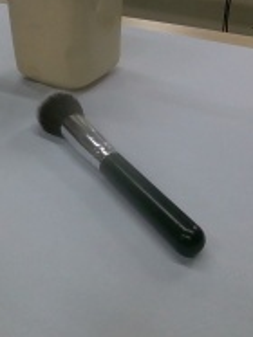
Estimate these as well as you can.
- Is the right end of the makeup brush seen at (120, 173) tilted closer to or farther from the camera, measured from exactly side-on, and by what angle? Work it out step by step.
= Ends: right (201, 249); left (44, 102)
Axis, left to right (right, down, forward): (0.57, 0.52, -0.63)
Result: 43 degrees closer.
